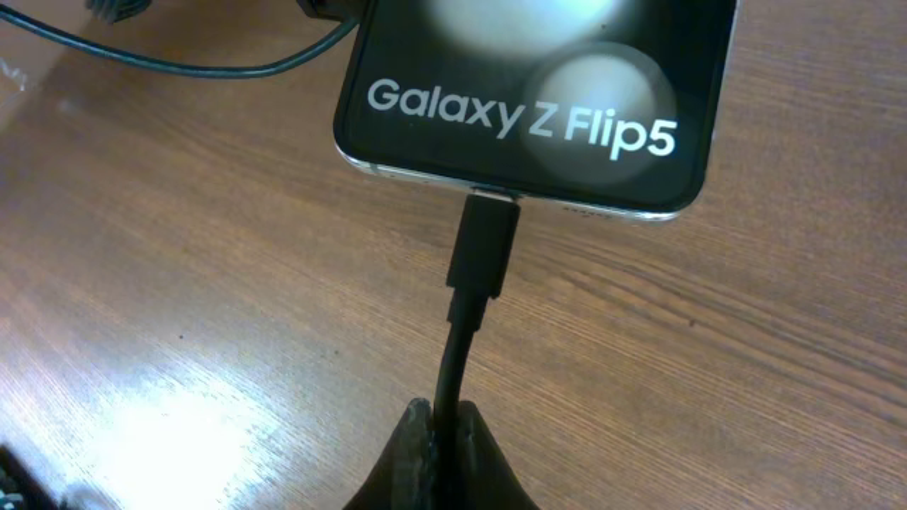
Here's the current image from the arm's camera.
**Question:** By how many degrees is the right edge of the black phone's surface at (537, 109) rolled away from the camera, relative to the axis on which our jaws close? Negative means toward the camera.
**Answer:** -7

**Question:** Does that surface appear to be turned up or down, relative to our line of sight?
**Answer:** Up

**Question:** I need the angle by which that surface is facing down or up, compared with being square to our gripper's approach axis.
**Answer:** Up by 30 degrees

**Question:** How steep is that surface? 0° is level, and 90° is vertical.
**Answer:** 20 degrees

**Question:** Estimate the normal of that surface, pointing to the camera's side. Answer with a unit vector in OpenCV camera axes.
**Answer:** (-0.12, -0.08, -0.99)

